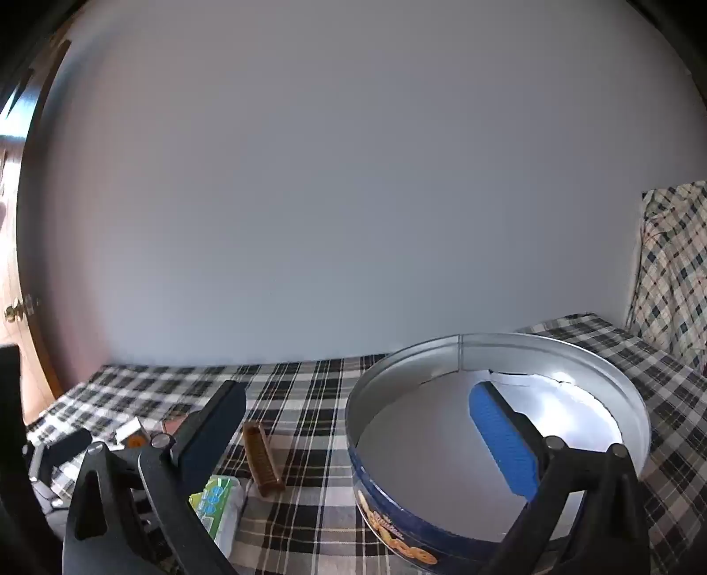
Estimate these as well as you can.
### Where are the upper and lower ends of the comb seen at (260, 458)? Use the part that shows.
(250, 421) and (271, 495)

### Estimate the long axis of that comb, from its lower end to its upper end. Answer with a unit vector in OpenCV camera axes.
x=-0.45, y=-0.14, z=0.88

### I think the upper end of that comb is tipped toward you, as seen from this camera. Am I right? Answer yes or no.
No.

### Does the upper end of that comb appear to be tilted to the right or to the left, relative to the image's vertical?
Left.

